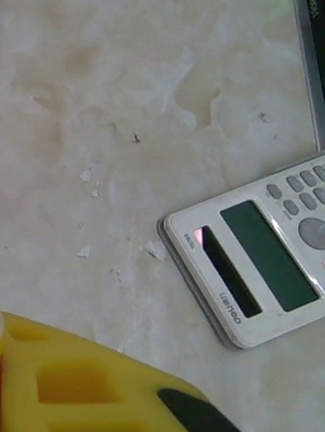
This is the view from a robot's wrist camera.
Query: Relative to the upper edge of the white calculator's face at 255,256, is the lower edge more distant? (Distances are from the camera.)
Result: nope
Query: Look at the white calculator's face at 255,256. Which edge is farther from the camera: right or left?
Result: right
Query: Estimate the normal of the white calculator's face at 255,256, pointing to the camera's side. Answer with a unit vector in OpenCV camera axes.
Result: [0.39, -0.29, -0.87]
